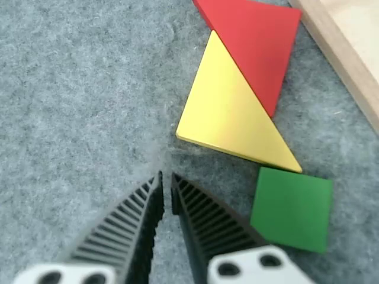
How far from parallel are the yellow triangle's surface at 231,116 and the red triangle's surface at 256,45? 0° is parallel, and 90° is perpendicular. 3 deg
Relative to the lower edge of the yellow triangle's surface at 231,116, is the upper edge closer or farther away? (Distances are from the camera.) farther away
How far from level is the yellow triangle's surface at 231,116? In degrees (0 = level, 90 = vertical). 4 deg
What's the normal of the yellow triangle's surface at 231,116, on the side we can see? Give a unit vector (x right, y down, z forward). (-0.08, -0.25, -0.96)
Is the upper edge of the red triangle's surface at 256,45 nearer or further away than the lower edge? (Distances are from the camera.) further away
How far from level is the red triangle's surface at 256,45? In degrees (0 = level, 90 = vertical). 1 deg
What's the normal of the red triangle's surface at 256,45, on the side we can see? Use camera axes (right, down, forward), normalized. (-0.12, -0.21, -0.97)
